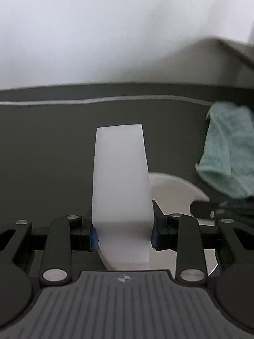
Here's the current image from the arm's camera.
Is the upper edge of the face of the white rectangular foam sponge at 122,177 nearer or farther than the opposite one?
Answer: farther
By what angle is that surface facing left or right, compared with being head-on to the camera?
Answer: 5 degrees left
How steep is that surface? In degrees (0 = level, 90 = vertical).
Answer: 17 degrees
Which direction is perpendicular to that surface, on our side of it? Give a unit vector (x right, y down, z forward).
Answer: [-0.06, -0.51, -0.86]
